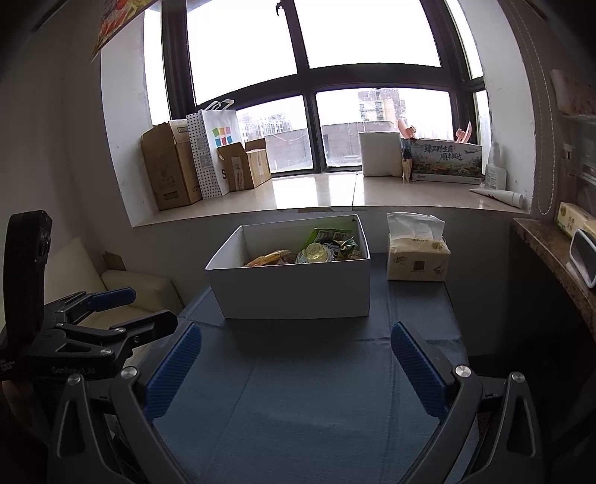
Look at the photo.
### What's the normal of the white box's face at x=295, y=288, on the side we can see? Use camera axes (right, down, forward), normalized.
[-0.12, 0.44, -0.89]

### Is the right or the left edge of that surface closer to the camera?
Right.

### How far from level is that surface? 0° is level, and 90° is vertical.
89°.

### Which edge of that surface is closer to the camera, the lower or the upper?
Upper.

